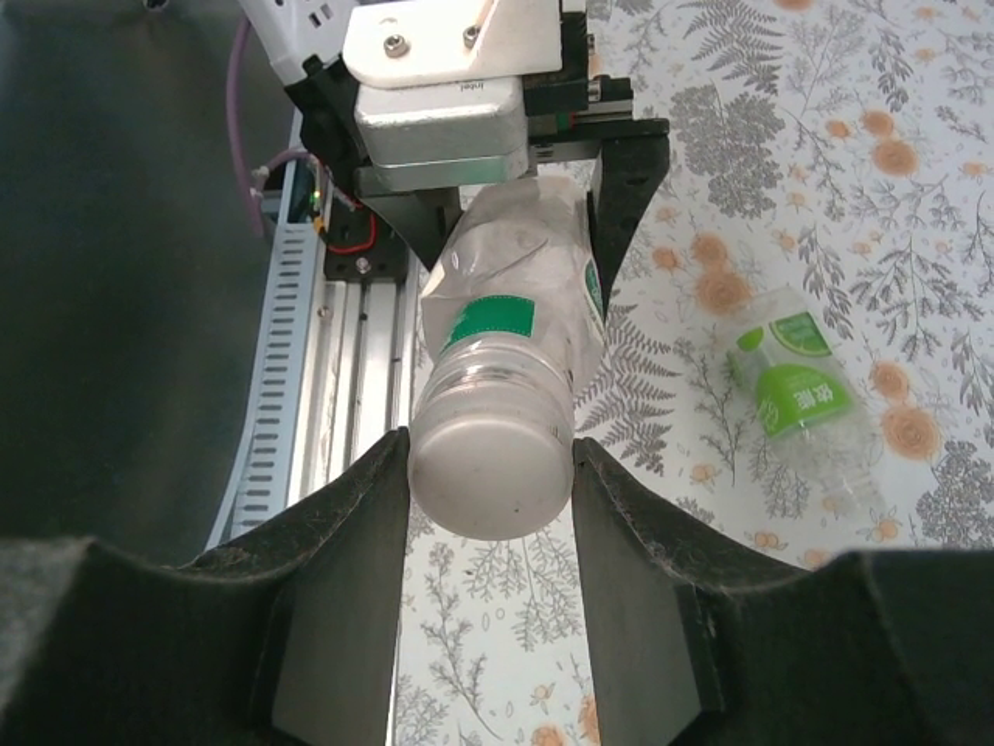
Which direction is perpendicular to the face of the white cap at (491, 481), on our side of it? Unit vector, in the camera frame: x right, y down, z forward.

x=-0.02, y=0.48, z=-0.88

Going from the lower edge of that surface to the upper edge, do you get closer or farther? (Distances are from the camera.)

Closer.

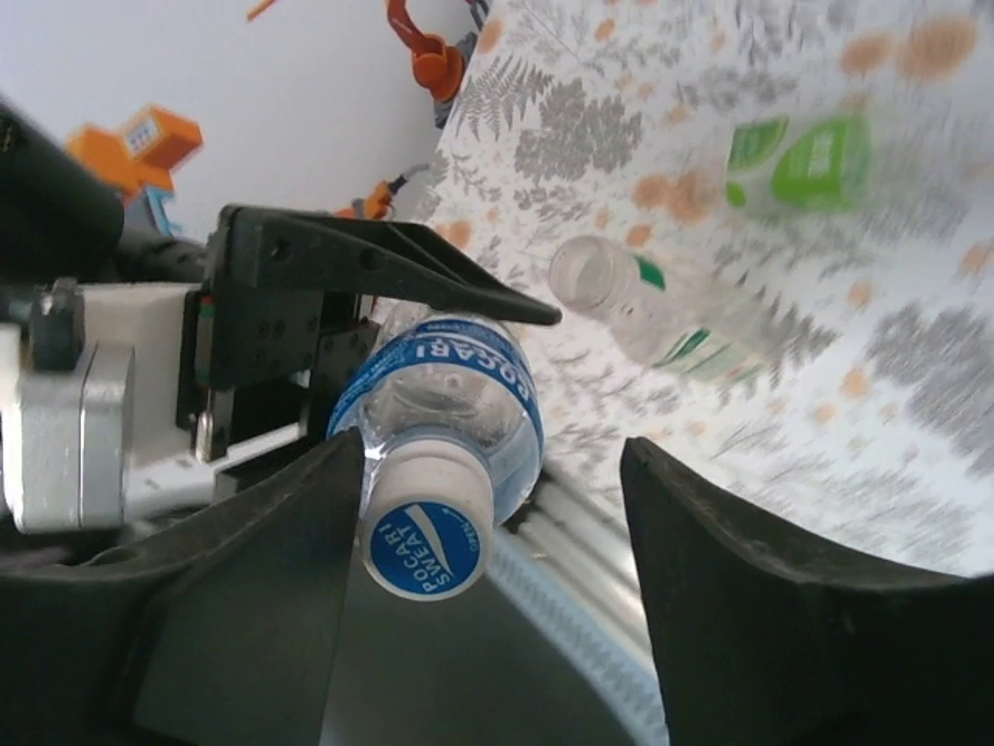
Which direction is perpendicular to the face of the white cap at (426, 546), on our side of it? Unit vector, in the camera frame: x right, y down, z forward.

x=0.01, y=0.30, z=-0.95

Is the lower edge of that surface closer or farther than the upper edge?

Farther.

